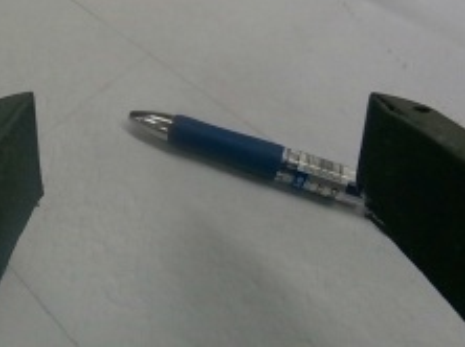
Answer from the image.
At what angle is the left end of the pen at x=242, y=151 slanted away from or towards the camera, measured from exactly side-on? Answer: 0°
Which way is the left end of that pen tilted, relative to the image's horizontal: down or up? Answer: Up
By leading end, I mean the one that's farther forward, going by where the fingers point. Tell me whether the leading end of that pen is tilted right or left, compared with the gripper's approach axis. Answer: Left
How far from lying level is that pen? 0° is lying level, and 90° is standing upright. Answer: 0°
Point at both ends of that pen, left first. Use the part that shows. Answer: x=130, y=115 and x=365, y=191
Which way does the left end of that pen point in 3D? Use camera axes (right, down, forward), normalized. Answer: x=-0.95, y=-0.31, z=0.00
